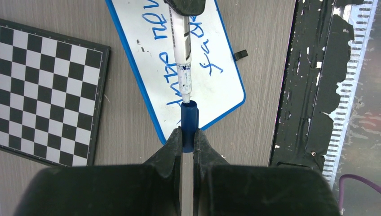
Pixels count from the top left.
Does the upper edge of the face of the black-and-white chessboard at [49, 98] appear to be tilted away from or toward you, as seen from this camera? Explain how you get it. Normal (right, down, forward): x=-0.15, y=0.17, z=-0.97
Result: toward
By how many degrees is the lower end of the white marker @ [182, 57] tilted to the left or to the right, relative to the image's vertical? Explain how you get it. Ends: lower [186, 102]; upper [178, 5]
Result: right by 5 deg
